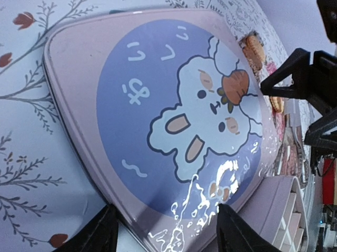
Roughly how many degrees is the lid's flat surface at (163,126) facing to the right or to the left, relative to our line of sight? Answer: 30° to the right
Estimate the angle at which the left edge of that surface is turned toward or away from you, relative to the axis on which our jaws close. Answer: 31° toward me
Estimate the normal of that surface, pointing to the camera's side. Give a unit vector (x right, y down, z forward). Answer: [0.51, -0.17, -0.84]
